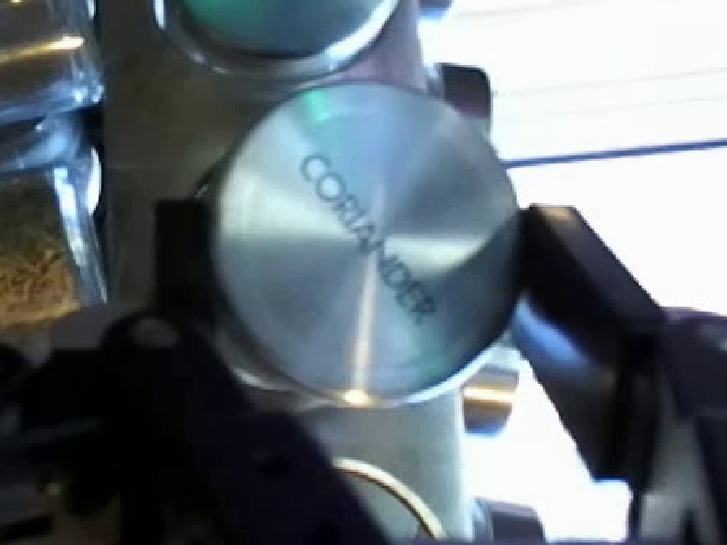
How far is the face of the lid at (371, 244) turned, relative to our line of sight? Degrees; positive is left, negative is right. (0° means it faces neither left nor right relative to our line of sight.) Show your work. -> Normal (right, down, forward): [0.24, -0.18, -0.95]
Result: -15
